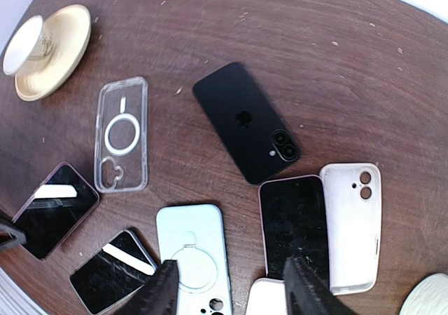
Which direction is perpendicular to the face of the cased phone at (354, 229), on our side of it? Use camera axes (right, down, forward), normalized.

(-0.15, -0.19, -0.97)

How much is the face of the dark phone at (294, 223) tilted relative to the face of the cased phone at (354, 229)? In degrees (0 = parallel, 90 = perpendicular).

8 degrees

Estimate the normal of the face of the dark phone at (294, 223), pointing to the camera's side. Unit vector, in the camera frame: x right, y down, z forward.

(-0.28, -0.15, -0.95)

